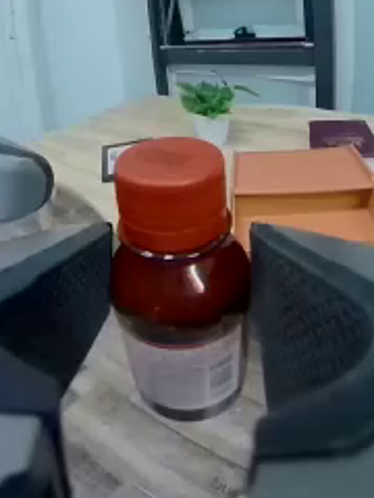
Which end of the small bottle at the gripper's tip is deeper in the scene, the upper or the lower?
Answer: lower
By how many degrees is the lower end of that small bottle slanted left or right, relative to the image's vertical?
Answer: 8 deg right
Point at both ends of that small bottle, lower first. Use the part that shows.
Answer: (201,419) and (161,139)
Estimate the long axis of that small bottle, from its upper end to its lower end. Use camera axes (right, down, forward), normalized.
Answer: (0.11, 0.84, 0.52)
